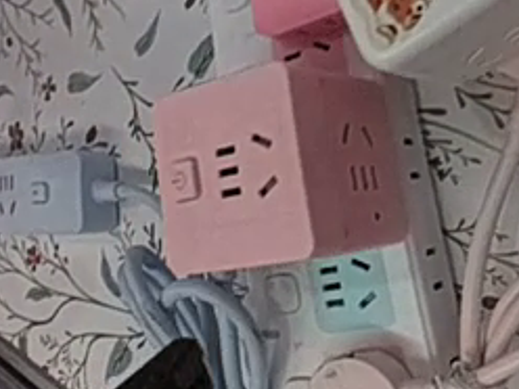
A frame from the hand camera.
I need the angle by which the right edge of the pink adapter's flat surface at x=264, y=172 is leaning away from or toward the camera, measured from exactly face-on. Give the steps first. Normal (right, down, forward): x=-0.62, y=0.01, z=-0.79
Result: 38 degrees toward
